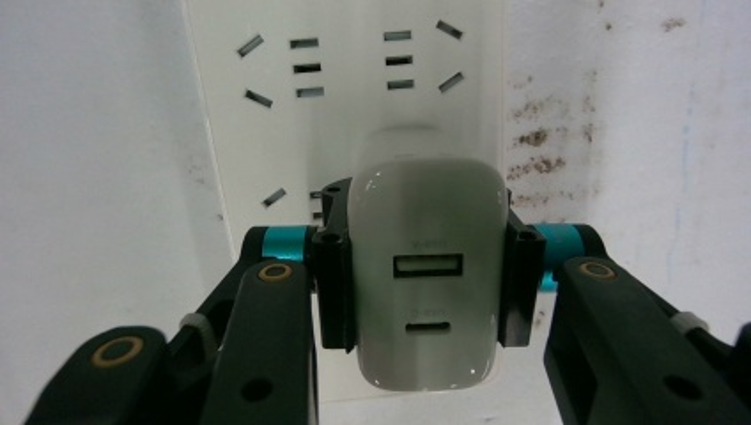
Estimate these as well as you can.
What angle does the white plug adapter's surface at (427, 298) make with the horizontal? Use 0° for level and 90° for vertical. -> 4°
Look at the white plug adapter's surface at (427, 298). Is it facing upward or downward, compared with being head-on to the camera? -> down
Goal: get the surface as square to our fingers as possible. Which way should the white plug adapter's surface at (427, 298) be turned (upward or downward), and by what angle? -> turn it down by 3°
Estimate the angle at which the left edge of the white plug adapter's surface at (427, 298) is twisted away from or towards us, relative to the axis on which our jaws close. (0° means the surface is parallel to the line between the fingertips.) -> 0°
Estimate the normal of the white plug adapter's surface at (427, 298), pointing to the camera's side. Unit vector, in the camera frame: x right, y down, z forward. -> [0.01, 0.24, -0.97]
